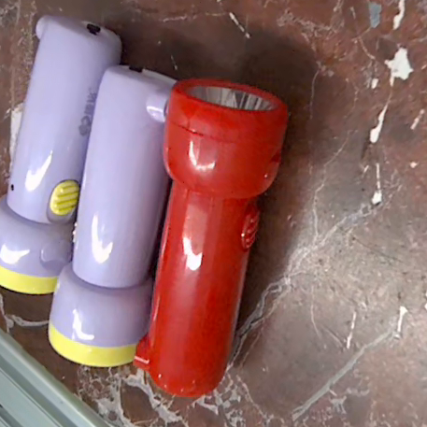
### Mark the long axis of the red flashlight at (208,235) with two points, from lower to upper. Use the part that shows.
(176,395) and (237,83)

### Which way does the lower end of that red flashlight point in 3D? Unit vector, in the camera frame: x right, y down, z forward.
x=-0.18, y=0.88, z=0.45

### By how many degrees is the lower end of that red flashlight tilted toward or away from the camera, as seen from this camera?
away by 30 degrees

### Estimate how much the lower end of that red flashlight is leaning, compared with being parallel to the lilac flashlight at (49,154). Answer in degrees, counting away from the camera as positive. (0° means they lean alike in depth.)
7

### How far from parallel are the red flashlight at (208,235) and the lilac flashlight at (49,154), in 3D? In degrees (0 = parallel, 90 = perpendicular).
9 degrees

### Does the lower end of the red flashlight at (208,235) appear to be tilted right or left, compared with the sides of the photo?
left

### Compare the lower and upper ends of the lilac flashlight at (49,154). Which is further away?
lower

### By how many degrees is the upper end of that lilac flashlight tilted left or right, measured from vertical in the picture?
right by 13 degrees

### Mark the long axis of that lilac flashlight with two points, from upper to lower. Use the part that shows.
(80,19) and (16,291)

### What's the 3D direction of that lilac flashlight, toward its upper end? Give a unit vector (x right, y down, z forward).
x=0.29, y=-0.90, z=-0.34

